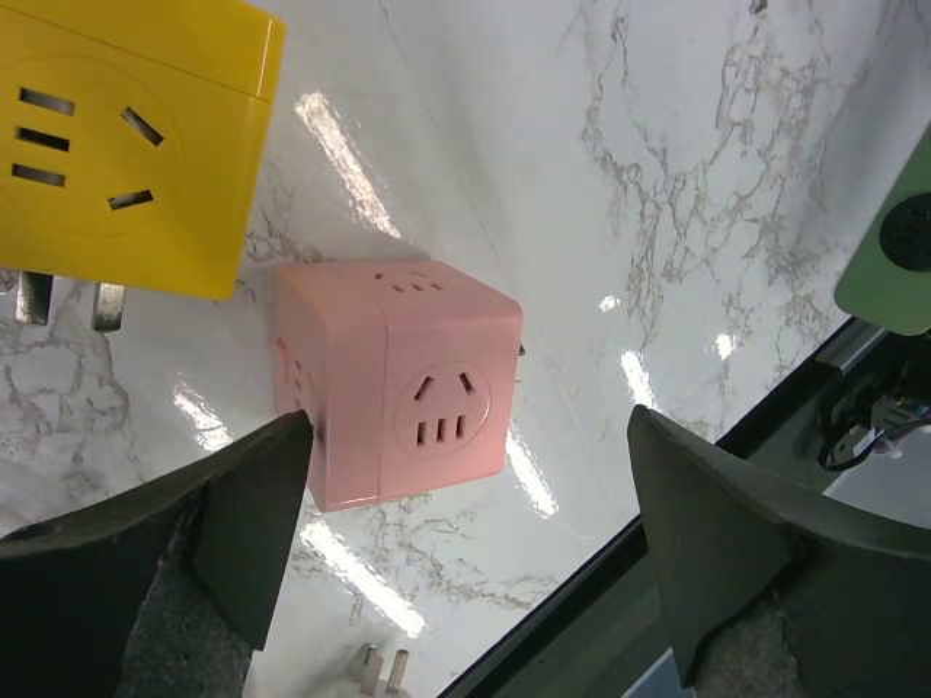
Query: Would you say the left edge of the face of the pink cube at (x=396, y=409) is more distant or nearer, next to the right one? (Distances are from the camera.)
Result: Nearer
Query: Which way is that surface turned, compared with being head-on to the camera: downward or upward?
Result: Down
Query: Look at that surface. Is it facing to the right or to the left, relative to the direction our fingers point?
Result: Right
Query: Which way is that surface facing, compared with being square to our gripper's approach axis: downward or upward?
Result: Up
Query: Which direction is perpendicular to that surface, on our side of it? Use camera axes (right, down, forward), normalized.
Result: (0.46, 0.35, -0.81)
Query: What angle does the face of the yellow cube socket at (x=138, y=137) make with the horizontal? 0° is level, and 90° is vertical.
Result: 2 degrees
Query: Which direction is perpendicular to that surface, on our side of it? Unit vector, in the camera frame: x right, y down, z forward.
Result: (0.51, 0.35, -0.79)
